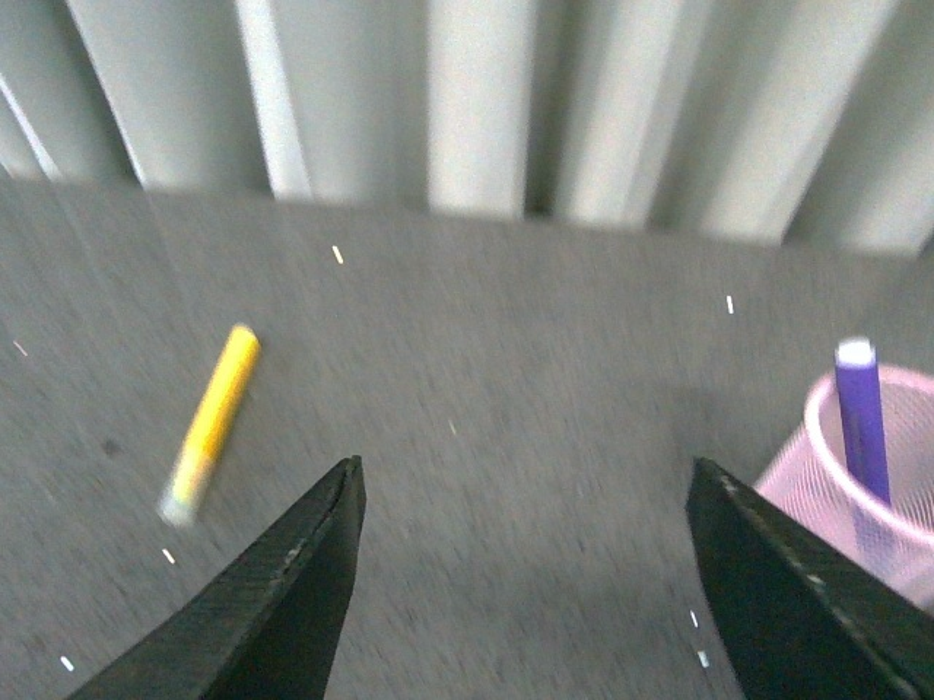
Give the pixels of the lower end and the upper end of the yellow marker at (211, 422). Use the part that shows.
(170, 523) and (250, 328)
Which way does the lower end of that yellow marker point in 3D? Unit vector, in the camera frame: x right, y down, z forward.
[-0.04, 0.73, -0.68]
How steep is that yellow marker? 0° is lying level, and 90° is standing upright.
10°.
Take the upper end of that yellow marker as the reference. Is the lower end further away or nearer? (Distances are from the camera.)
Nearer.
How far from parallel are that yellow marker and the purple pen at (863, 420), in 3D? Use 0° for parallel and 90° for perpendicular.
55°.
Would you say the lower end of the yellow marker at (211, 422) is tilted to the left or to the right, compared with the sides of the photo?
To the left.
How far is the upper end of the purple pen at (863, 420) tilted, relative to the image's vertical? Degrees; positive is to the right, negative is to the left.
-6
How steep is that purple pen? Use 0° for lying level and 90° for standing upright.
58°.
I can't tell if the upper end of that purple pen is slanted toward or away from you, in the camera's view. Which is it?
Toward me.
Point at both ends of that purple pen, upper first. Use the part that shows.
(854, 338) and (872, 504)
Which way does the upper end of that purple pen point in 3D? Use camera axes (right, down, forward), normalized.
[-0.23, -0.96, -0.18]
